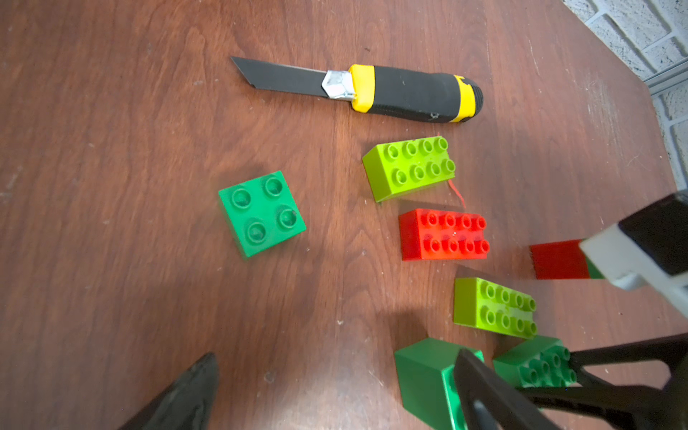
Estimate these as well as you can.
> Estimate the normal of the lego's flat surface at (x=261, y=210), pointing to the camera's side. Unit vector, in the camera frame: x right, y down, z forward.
[0.43, -0.21, -0.88]
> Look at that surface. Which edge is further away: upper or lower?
The upper edge
